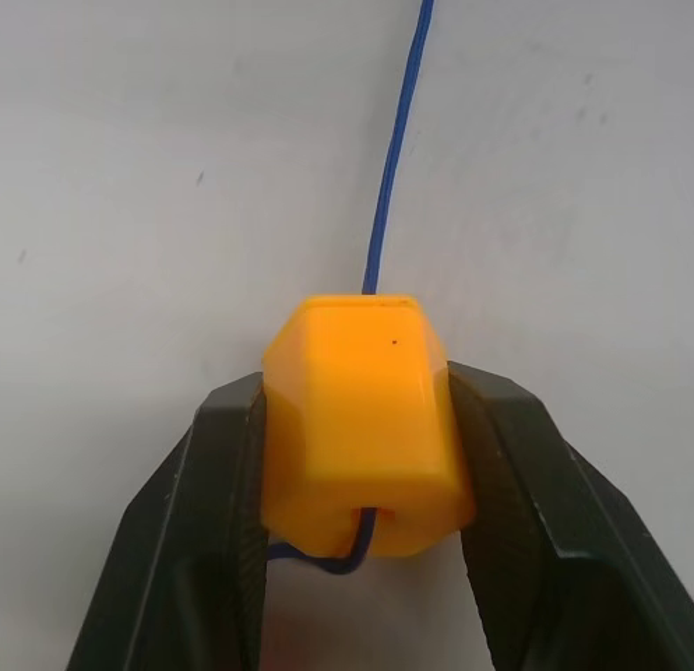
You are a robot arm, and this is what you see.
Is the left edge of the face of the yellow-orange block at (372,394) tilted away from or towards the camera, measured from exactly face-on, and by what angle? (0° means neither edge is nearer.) Towards by 5 degrees.
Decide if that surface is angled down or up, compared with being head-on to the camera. Up.
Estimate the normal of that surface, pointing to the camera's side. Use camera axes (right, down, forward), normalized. (0.04, -0.59, -0.81)
